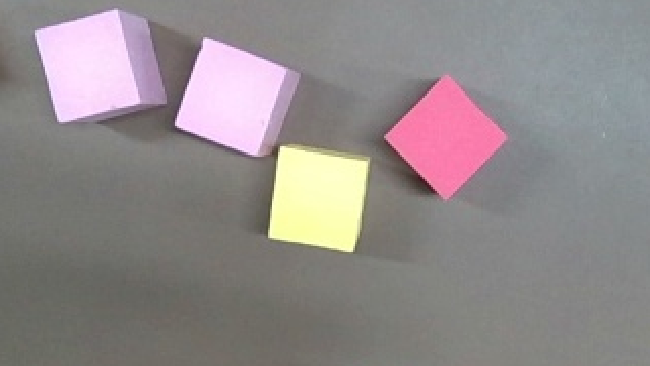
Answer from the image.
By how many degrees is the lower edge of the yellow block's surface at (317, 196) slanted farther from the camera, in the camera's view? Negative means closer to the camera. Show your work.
Normal (right, down, forward): (-0.13, 0.09, -0.99)
Result: 6
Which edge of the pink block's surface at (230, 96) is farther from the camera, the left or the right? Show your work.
Normal (right, down, forward): (-0.14, 0.10, -0.99)
Result: the left edge
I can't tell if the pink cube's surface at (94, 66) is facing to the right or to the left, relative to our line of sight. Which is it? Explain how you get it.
Normal (right, down, forward): (-0.13, 0.08, -0.99)
Result: to the left
